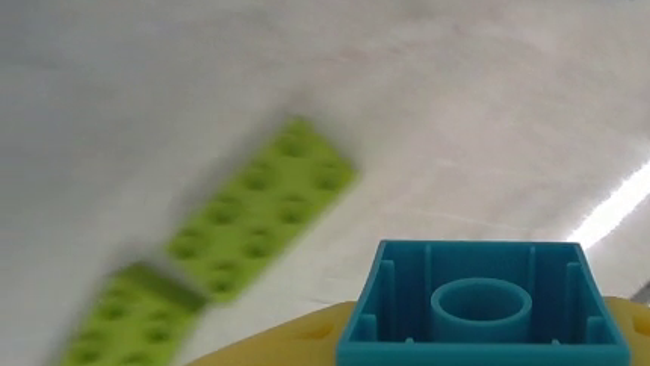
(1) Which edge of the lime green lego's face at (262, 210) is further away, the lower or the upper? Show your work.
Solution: Normal (right, down, forward): [-0.14, 0.10, -0.98]
Result: The lower edge.
